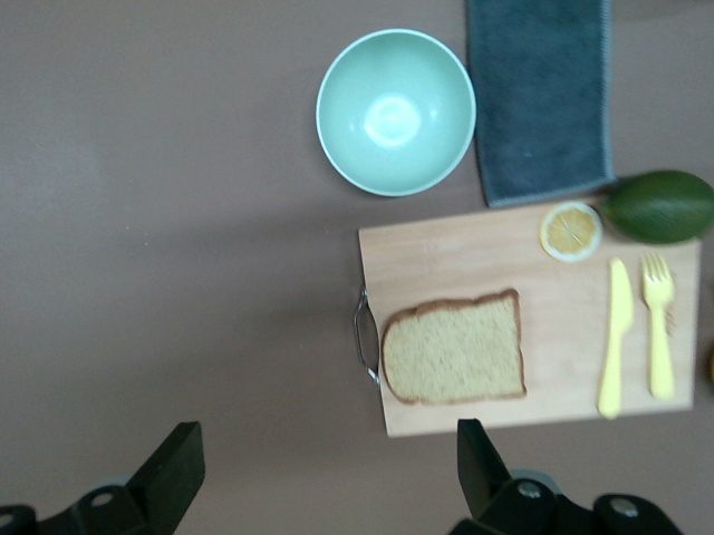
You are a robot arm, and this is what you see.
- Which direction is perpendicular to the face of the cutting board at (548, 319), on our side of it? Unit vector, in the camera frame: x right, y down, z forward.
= (-0.05, 0.25, -0.97)
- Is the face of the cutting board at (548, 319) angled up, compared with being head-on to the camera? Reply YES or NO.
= NO
